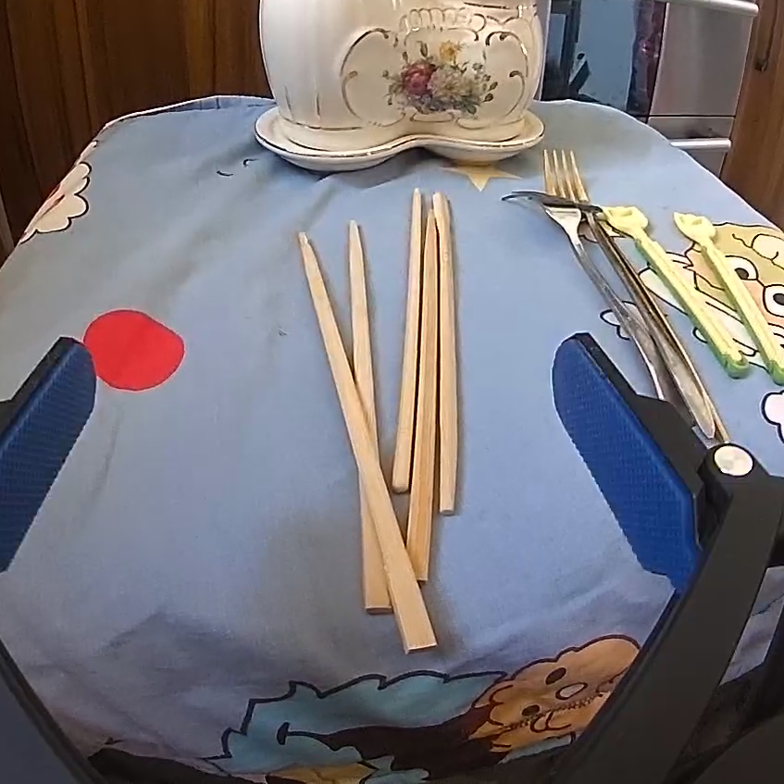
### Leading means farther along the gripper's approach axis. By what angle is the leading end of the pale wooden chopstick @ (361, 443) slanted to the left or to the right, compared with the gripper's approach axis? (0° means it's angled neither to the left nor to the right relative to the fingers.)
Left by 9°.

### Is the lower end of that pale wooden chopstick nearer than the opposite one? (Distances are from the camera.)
Yes.

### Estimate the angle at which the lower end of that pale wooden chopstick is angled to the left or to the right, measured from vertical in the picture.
Right by 16°.

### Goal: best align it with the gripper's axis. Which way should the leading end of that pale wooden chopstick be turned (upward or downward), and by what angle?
Turn it down by 9°.

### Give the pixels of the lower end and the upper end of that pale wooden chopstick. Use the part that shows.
(422, 649) and (302, 232)

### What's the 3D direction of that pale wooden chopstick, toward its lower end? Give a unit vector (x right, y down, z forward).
x=0.26, y=0.70, z=-0.67

